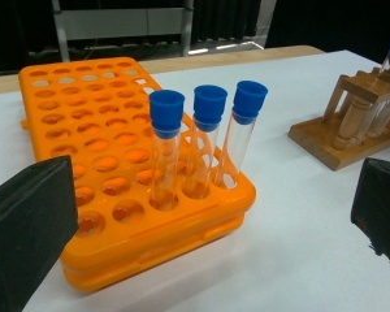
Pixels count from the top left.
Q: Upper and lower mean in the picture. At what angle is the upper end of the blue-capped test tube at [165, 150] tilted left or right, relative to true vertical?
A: 1 degree left
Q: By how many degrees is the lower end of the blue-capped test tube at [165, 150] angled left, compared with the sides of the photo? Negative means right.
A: 3
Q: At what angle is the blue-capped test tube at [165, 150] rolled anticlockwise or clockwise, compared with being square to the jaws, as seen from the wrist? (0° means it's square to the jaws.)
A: 5 degrees clockwise
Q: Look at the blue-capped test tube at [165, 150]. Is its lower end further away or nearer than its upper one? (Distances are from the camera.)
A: further away
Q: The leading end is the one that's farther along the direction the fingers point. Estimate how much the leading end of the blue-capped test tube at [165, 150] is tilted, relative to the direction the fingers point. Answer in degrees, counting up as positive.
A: -65
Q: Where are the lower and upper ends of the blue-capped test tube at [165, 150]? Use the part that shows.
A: [162, 209] and [168, 90]
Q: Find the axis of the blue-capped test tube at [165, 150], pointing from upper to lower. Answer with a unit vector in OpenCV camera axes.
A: (-0.10, 0.74, 0.66)
